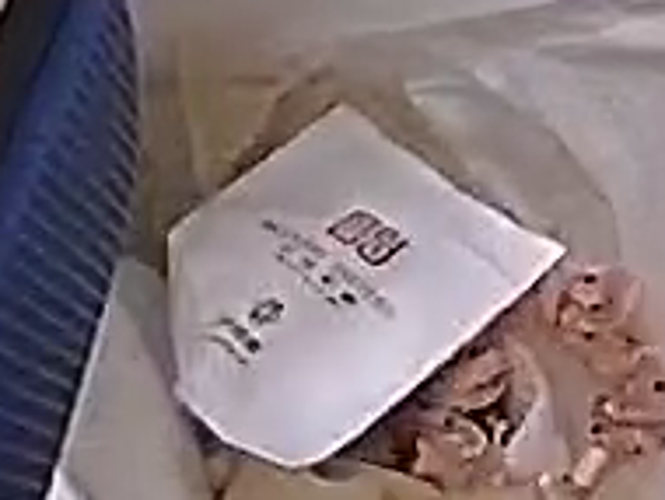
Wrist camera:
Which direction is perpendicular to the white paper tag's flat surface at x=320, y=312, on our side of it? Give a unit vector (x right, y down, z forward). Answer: (0.38, -0.52, -0.77)
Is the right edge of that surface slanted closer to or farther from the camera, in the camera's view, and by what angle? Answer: Farther by 25°
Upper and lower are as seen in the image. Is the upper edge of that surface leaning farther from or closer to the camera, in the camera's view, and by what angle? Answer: Farther by 32°
